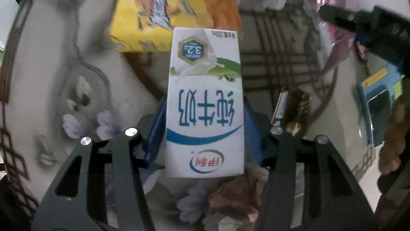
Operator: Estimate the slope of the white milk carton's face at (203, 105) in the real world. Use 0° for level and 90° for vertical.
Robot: 10 deg
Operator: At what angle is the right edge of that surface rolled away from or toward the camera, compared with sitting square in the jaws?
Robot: 4 deg away from the camera
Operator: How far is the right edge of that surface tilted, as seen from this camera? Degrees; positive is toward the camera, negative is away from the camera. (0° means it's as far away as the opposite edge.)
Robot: -5
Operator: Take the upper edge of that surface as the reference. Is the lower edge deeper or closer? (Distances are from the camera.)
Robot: Closer
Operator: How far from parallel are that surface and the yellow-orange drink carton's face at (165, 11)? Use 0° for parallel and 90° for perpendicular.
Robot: 11 deg
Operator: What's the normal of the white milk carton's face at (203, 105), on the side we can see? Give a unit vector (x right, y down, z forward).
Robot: [0.09, -0.09, -0.99]
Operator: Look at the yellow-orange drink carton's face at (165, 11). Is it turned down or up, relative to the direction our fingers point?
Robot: Up
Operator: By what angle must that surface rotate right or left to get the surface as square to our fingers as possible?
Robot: Turn it 17 deg left
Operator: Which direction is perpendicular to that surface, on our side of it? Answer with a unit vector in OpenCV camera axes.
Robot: [0.25, 0.00, -0.97]
